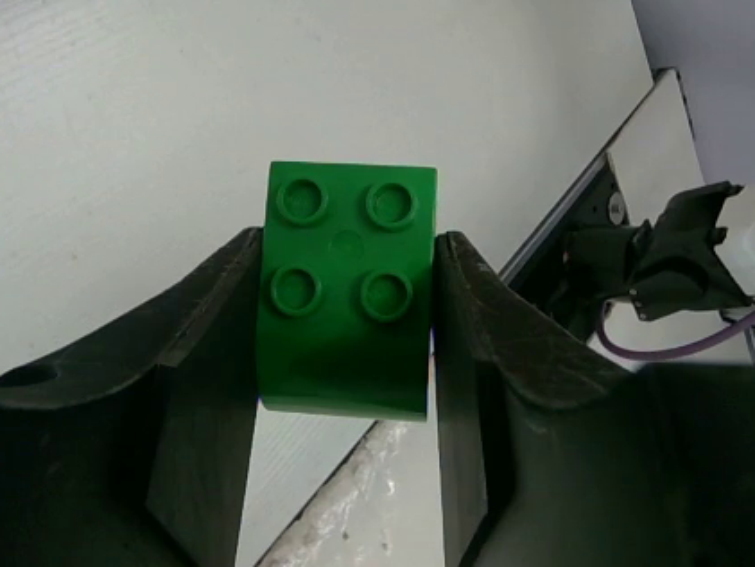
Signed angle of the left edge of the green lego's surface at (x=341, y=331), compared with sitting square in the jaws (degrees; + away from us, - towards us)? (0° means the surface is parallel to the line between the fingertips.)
3
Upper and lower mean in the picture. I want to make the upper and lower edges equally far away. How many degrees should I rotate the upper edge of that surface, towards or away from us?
turn it 1° towards us
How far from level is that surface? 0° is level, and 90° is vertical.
49°
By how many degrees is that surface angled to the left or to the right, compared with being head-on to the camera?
6° left
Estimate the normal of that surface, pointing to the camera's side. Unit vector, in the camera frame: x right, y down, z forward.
[-0.05, -0.08, -1.00]
